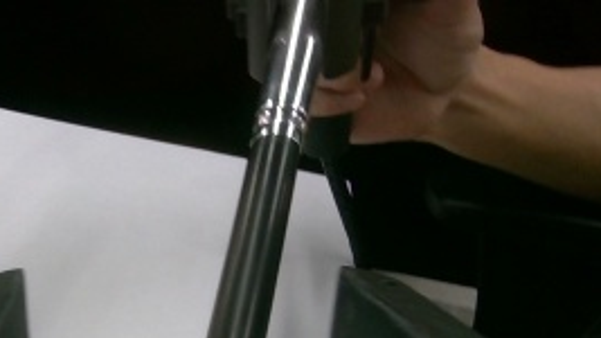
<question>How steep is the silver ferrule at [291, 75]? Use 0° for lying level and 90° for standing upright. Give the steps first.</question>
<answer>Ends: upper [305, 0]; lower [278, 144]
Axis, lower to upper (right, down, forward): (0.11, -0.83, 0.55)
Up: (0.26, -0.90, -0.34)
Result: 36°</answer>
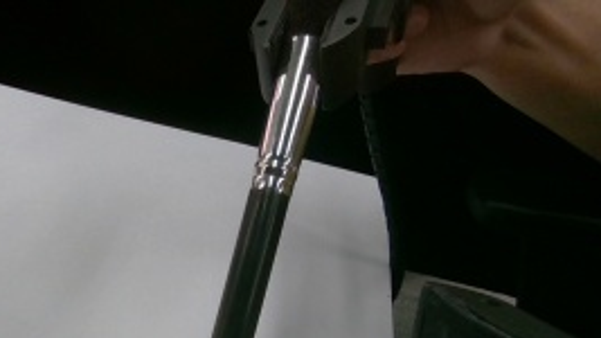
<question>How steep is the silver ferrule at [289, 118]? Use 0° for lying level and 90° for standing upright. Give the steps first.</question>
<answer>Ends: lower [271, 191]; upper [310, 36]
Axis, upper to lower (right, down, forward): (-0.20, 0.93, -0.31)
Up: (0.28, -0.89, -0.36)
Result: 51°</answer>
